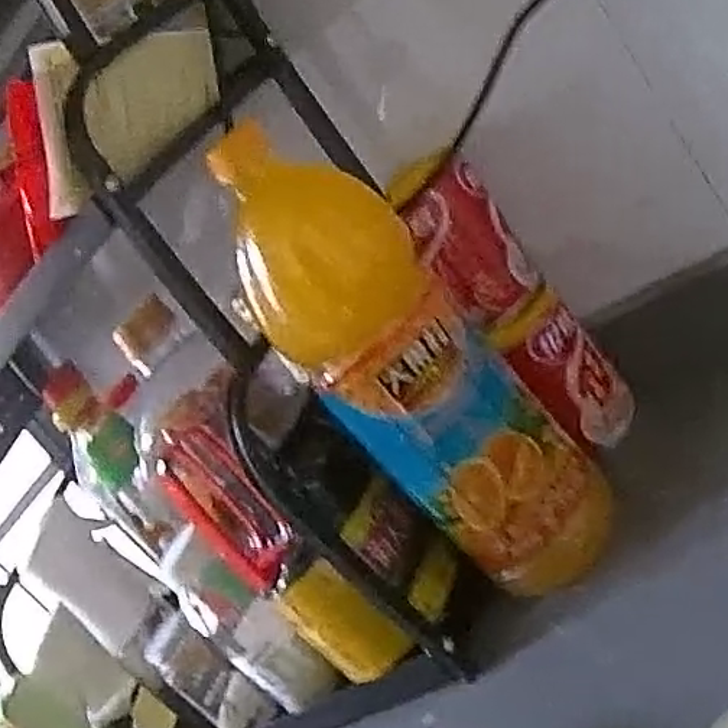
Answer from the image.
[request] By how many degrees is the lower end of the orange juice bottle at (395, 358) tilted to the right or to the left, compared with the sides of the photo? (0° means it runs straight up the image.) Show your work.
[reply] Ends: lower (581, 575); upper (230, 132)
Result: 38° to the right.
